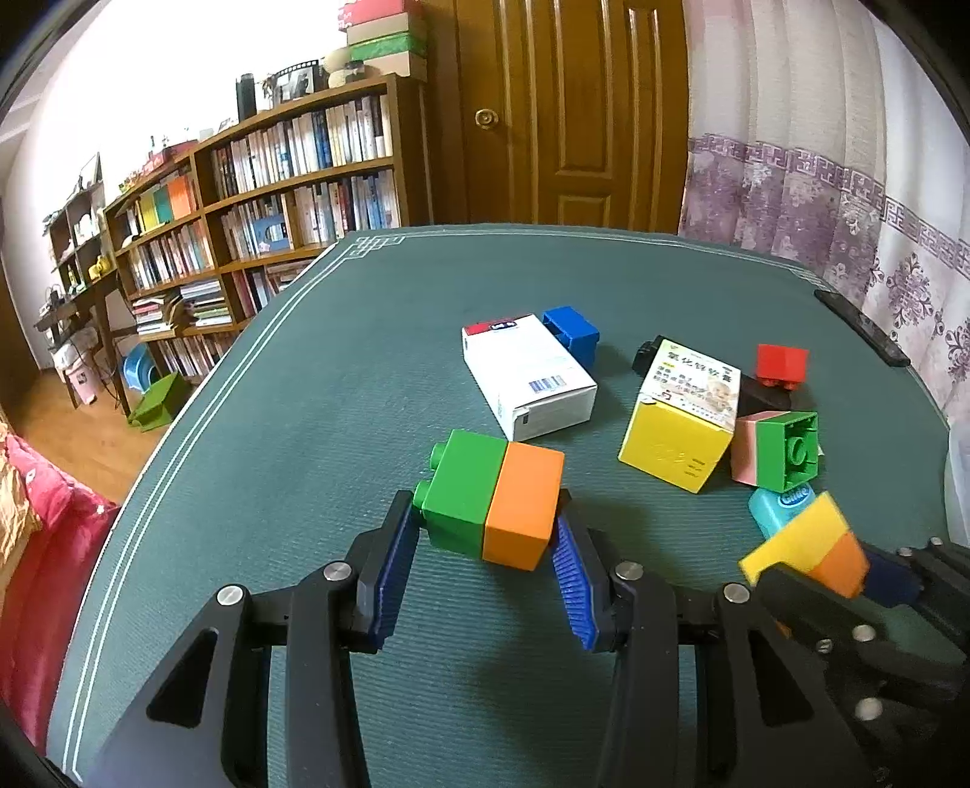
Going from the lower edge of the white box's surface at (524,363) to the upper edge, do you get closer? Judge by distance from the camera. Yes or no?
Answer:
no
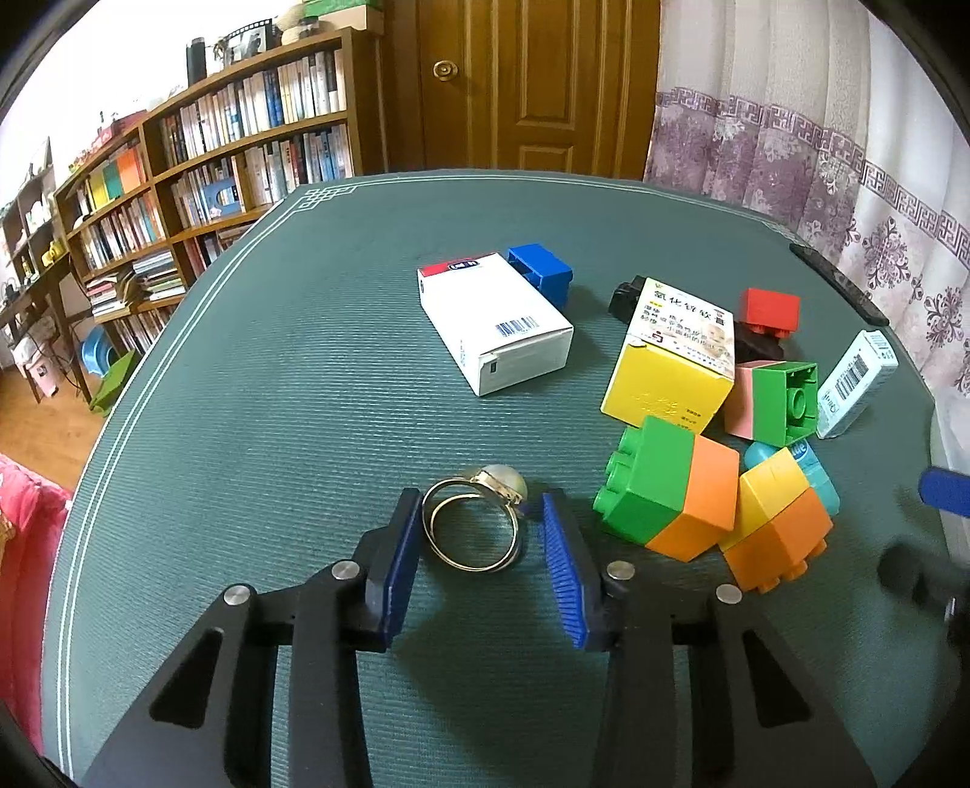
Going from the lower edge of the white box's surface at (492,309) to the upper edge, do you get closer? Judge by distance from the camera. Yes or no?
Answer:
no
